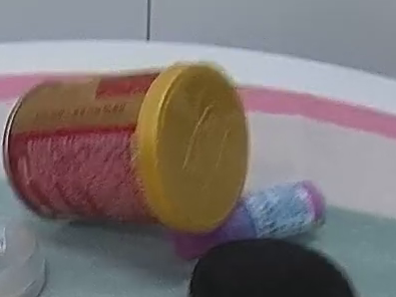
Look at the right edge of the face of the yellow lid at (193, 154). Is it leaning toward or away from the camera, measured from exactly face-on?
Away
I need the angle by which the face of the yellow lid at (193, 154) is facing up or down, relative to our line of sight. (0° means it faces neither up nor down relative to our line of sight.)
5 degrees down
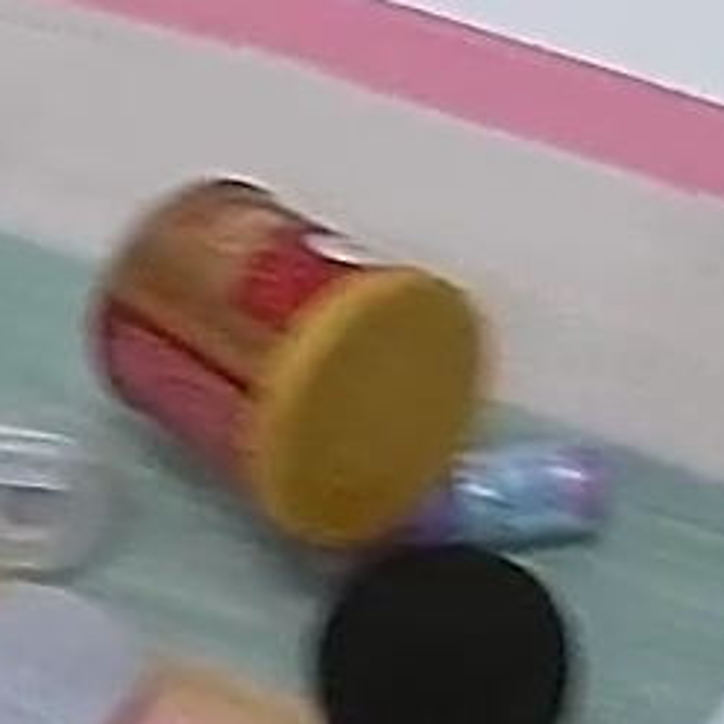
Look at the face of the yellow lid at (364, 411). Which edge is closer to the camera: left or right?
Left
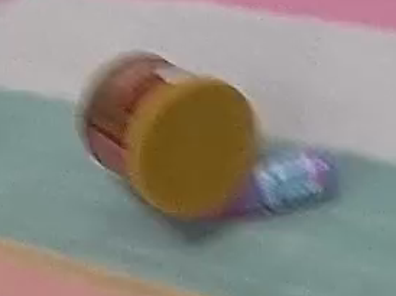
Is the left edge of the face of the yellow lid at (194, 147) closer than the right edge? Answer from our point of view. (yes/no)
Yes
